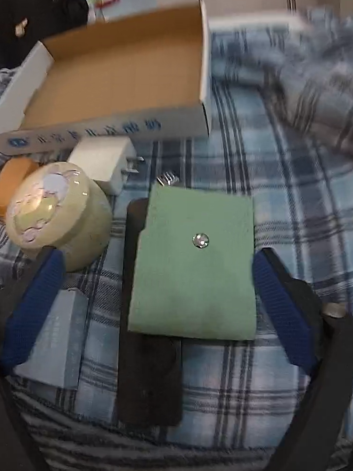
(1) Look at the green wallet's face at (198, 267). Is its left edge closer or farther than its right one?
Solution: Closer
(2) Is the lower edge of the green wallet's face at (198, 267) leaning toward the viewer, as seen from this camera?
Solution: Yep
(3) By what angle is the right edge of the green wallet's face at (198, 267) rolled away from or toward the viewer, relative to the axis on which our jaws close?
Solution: Away from the viewer by 3°
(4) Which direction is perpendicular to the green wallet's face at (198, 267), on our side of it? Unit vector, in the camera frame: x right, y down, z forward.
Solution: [0.12, -0.45, -0.88]
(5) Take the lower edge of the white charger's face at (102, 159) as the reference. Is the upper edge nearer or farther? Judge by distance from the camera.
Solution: Farther
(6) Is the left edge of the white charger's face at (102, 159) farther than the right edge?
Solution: Yep
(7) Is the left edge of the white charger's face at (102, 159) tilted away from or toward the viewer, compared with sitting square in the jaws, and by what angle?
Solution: Away from the viewer by 16°
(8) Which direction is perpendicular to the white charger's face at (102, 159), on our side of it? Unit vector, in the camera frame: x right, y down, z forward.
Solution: [-0.20, -0.42, -0.88]
